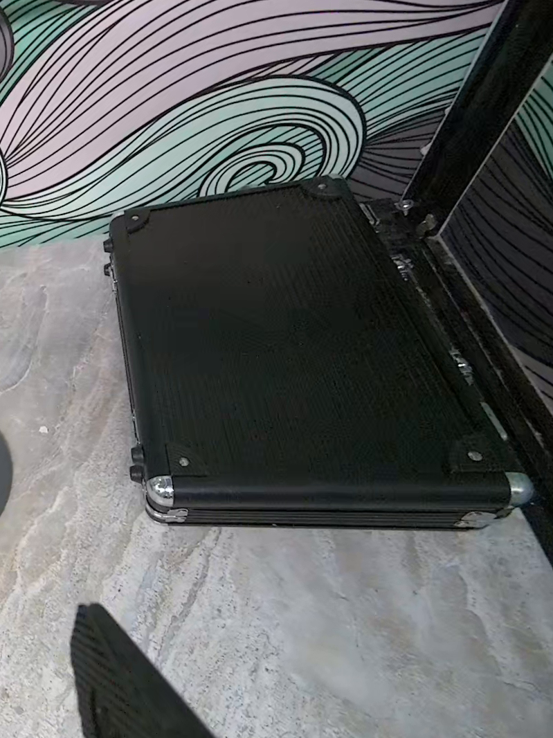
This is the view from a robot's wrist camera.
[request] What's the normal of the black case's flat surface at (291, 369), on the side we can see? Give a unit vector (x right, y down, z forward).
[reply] [0.24, -0.57, -0.78]
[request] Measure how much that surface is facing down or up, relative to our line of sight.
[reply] 36 degrees up.
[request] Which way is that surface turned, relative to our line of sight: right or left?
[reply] Right.
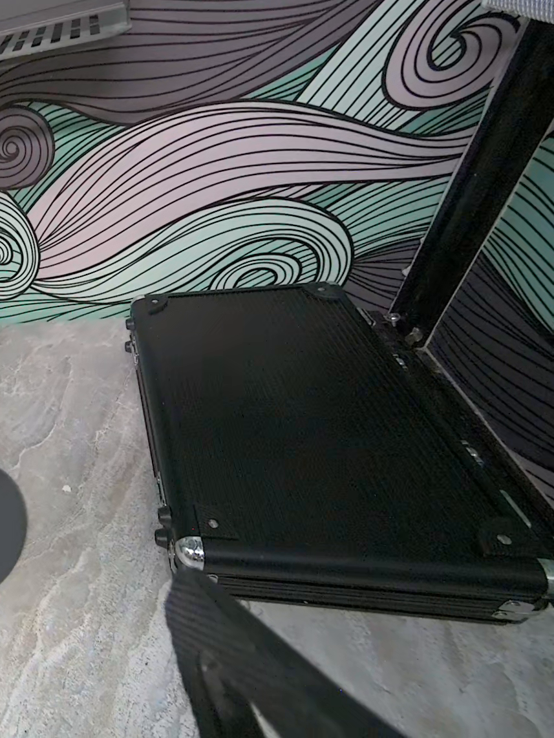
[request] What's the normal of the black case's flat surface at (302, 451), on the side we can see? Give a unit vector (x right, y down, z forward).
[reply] [0.23, -0.73, -0.65]
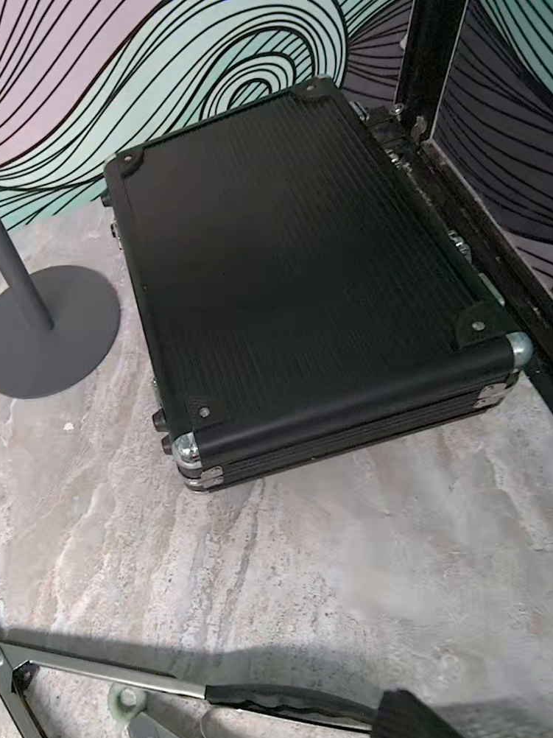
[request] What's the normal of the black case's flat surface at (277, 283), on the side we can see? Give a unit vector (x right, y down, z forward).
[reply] [0.02, -0.57, -0.82]
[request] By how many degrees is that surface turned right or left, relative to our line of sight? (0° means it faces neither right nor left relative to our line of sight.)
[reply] 0 degrees.
